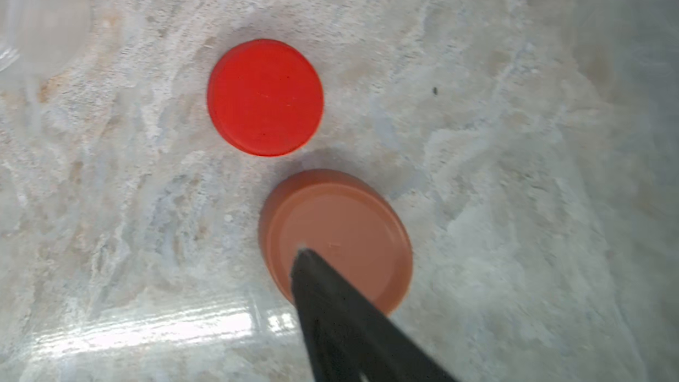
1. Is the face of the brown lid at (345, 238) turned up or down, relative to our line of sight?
down
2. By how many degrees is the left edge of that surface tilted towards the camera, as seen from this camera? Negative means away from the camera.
16
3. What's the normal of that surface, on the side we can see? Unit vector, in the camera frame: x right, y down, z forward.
x=0.26, y=0.25, z=-0.93
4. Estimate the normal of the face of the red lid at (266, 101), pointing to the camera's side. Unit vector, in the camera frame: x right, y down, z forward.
x=0.24, y=0.25, z=-0.94
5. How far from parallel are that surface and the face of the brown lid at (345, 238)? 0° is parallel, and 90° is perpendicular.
1°
